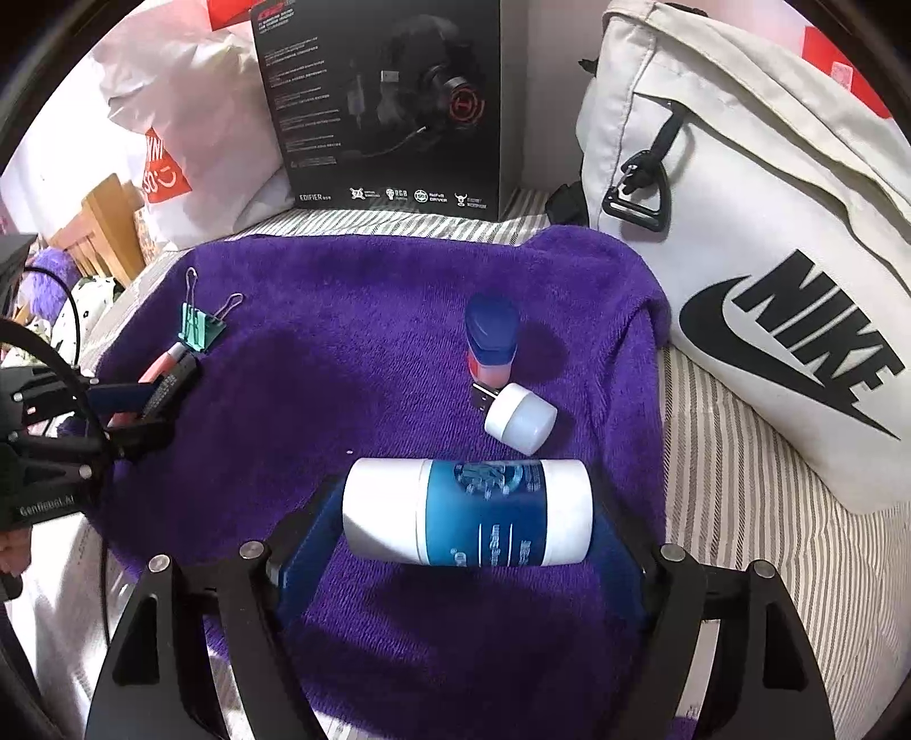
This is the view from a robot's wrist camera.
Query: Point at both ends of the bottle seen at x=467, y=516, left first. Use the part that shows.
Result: x=342, y=503 and x=592, y=517
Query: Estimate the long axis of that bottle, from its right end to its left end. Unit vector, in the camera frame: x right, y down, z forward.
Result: [-0.99, -0.03, 0.10]
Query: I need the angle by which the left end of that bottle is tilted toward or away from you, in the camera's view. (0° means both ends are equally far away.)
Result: 3° away from me
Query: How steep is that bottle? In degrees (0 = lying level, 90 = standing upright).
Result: 0°
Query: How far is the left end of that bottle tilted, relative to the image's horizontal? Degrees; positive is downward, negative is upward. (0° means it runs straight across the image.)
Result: -3
